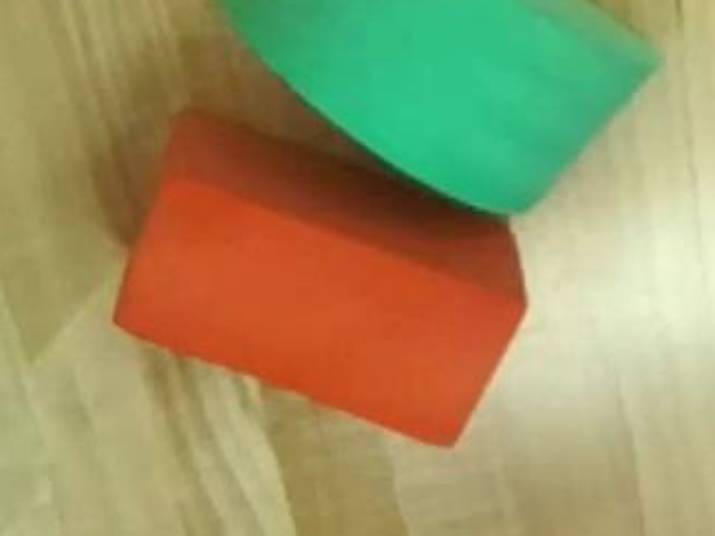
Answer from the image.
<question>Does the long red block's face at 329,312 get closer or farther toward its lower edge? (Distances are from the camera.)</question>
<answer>farther</answer>
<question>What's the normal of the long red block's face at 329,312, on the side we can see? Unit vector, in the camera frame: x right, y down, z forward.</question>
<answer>x=-0.01, y=0.40, z=-0.91</answer>
